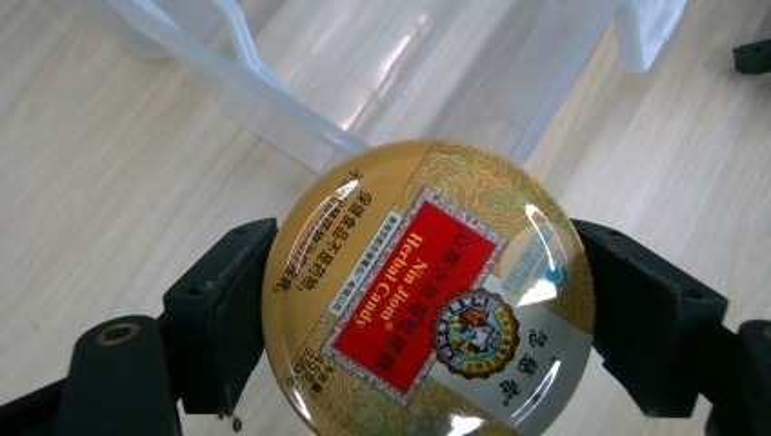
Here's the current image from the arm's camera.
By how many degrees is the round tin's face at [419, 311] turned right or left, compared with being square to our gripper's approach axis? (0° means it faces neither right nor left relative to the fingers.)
0°

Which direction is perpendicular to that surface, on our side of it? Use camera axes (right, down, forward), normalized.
[0.00, -0.11, -0.99]

